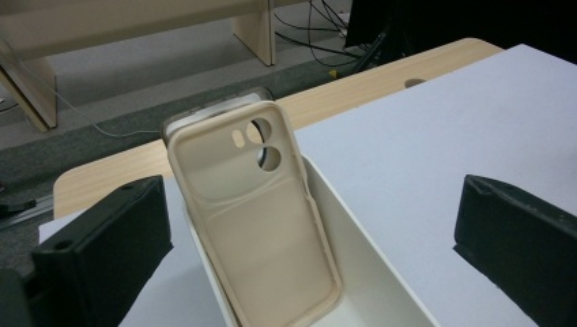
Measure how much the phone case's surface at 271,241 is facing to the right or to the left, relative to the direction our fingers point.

right by 24 degrees

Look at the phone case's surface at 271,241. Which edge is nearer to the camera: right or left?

left

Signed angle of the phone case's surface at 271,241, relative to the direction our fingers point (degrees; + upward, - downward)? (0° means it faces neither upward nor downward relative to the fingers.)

13

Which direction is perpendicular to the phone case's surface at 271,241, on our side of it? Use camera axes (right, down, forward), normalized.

x=0.39, y=0.07, z=-0.92

